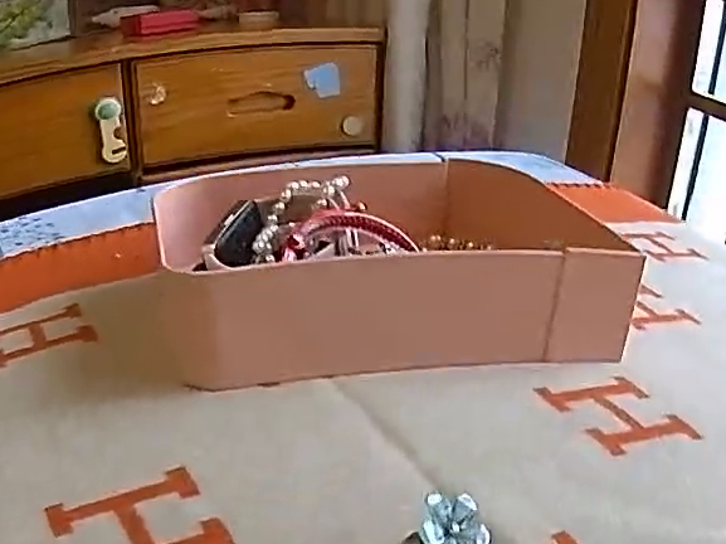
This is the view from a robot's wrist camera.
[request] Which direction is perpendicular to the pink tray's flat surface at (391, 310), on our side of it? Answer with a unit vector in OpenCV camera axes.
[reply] (0.25, 0.37, -0.89)
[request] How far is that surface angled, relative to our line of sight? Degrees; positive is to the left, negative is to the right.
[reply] -18
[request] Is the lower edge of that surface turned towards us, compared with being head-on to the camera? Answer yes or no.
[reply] No.
